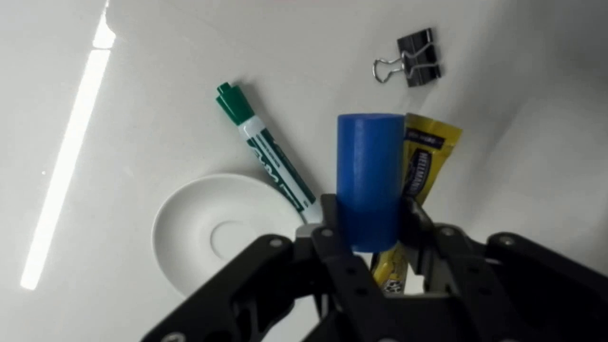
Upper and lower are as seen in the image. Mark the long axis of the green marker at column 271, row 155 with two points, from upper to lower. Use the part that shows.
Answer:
column 222, row 84 and column 318, row 223
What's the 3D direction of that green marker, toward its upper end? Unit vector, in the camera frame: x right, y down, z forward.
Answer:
[-0.55, -0.81, -0.20]
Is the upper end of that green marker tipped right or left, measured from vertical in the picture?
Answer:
Left
